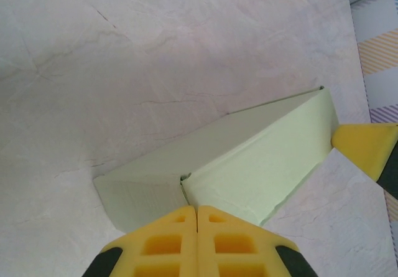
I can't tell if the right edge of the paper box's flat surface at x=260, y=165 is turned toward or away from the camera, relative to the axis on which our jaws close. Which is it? away
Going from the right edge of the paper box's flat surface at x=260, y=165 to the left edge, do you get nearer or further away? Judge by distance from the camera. nearer
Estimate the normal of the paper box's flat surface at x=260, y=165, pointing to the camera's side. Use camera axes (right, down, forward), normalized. x=0.60, y=-0.11, z=-0.79
